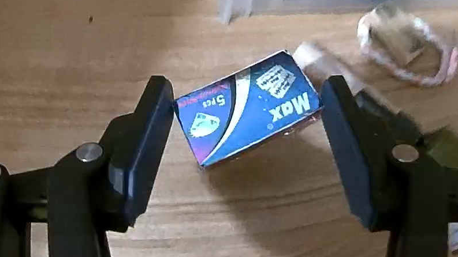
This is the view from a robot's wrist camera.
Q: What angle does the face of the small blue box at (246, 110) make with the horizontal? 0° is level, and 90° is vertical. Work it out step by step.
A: Normal (right, down, forward): x=-0.17, y=-0.34, z=-0.92
Up: x=0.04, y=-0.39, z=-0.92
Result: 13 degrees.
